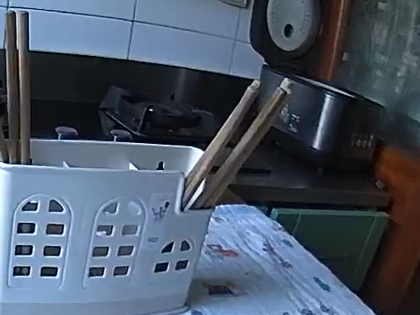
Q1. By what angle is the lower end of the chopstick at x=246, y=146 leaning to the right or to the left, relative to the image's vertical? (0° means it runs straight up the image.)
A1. left by 35 deg

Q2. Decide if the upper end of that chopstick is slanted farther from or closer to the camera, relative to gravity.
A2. closer

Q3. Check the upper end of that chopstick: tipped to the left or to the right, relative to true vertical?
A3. right

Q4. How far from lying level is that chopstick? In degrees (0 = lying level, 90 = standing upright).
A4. 64 deg

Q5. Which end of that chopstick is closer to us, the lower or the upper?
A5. upper

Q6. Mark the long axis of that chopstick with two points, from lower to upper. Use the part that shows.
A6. x=199, y=210 and x=290, y=81

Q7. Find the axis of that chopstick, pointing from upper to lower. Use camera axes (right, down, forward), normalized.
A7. [-0.49, 0.70, 0.52]

